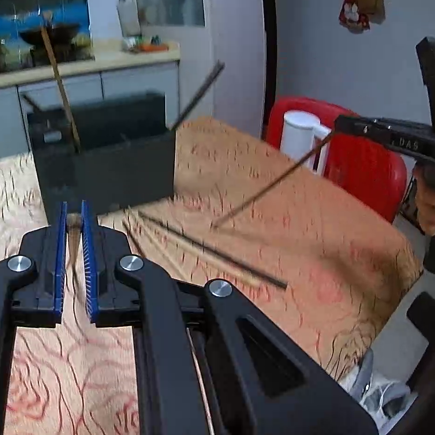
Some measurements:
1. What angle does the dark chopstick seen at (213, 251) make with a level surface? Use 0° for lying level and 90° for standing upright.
0°
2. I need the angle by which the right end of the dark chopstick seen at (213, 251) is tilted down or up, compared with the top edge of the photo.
26° down
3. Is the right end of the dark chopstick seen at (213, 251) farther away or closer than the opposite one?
closer
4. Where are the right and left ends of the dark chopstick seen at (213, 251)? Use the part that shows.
(287, 287) and (137, 212)
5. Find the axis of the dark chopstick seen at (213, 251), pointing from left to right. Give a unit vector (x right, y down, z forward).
x=0.87, y=0.39, z=-0.29
